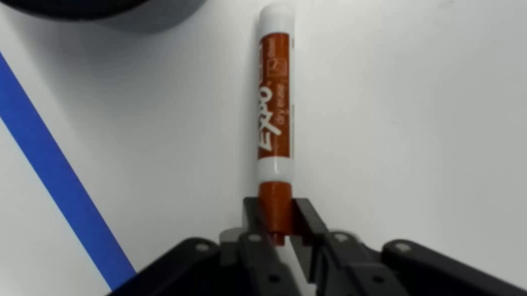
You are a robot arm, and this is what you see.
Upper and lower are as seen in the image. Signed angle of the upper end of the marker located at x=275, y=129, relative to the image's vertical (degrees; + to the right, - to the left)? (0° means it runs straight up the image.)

0

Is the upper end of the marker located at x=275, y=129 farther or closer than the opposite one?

Farther

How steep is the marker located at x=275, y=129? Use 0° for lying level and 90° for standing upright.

25°

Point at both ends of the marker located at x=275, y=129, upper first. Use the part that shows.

x=274, y=3 and x=276, y=245

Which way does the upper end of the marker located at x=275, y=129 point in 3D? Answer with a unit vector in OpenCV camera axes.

x=-0.01, y=-0.97, z=0.26

